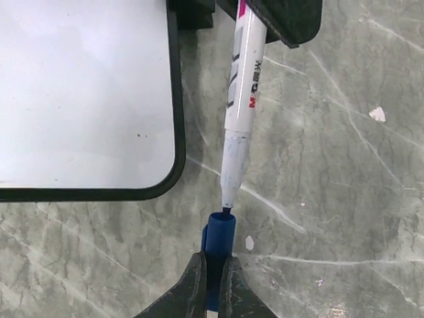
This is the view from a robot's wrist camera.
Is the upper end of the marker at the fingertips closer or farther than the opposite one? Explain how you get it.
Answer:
Ends: upper (x=256, y=2); lower (x=226, y=212)
Axis, lower to upper (right, down, forward): [0.11, -0.95, -0.28]
Result: Closer
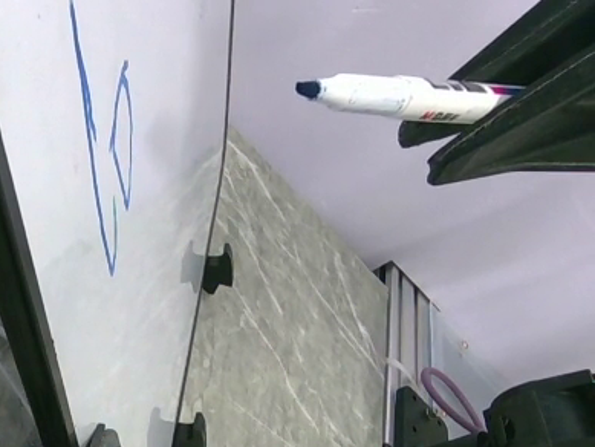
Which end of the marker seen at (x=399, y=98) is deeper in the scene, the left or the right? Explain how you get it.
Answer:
Ends: left (x=295, y=88); right (x=515, y=108)
Axis, right to left (right, down, forward): [-0.69, 0.02, -0.73]
Result: The right end
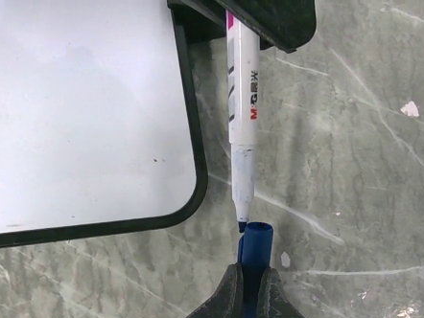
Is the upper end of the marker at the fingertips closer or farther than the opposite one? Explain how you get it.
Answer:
Ends: upper (x=242, y=13); lower (x=243, y=232)
Axis, lower to upper (right, down, forward): [-0.03, -0.96, -0.28]
Result: Closer
